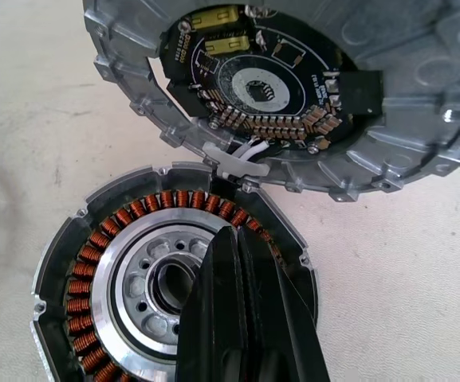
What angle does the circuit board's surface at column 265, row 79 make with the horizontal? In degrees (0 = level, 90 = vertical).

81°.

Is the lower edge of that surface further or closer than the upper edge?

Further.

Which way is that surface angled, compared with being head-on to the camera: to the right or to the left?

To the left.

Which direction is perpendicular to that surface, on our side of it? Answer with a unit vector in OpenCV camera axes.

x=-0.36, y=0.86, z=-0.35

